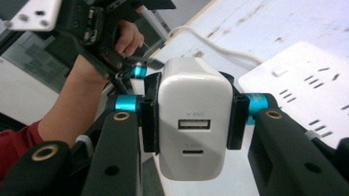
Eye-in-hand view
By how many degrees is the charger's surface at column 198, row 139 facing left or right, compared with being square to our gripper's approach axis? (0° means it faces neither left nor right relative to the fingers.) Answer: 2° left
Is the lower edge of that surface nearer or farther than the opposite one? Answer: farther
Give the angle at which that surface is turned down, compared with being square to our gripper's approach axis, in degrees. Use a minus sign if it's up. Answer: 1
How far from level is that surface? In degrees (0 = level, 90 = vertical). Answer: 71°
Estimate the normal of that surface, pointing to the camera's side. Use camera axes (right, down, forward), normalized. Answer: x=-0.01, y=0.34, z=-0.94
